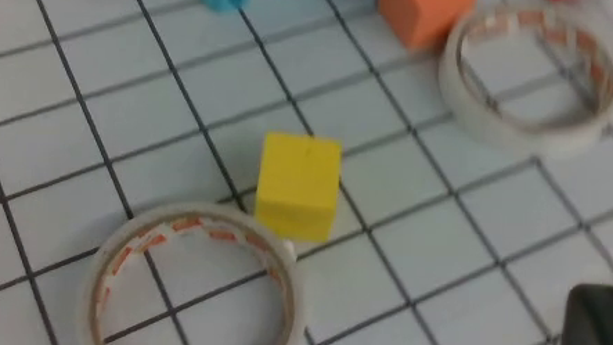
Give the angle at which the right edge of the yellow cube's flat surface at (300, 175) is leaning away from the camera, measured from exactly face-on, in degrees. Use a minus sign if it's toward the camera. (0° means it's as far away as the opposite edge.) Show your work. Normal (right, down, forward): x=0.09, y=-0.50, z=-0.86
Result: 5
